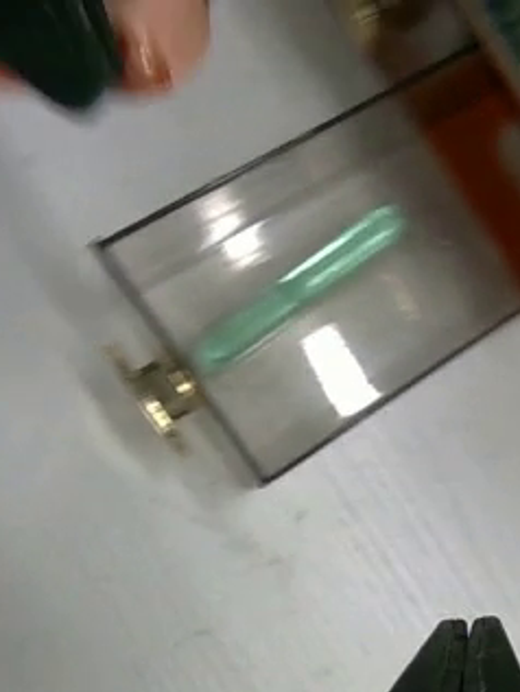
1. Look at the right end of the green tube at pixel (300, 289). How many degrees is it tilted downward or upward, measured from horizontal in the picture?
37° up
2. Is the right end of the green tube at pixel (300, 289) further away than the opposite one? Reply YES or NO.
YES
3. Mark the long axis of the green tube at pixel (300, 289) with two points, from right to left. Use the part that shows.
(402, 212) and (198, 367)
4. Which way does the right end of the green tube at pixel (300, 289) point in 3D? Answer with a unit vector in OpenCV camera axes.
[0.77, -0.61, 0.19]
